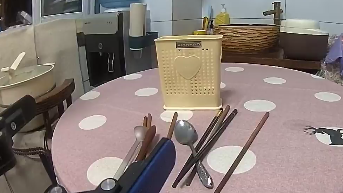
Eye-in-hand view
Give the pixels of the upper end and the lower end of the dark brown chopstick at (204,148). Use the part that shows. (238,110) and (171,186)
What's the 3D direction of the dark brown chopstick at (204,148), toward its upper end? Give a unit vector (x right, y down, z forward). x=0.59, y=-0.33, z=0.73
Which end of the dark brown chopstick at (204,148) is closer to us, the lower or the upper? Lower.
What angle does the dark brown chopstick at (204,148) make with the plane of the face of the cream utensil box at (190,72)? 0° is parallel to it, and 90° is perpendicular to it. 68 degrees.
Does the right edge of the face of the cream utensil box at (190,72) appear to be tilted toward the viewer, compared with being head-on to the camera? Yes.
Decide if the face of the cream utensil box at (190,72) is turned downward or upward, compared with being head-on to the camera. Down.
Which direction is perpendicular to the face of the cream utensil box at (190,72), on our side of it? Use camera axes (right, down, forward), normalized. x=-0.25, y=0.41, z=-0.88
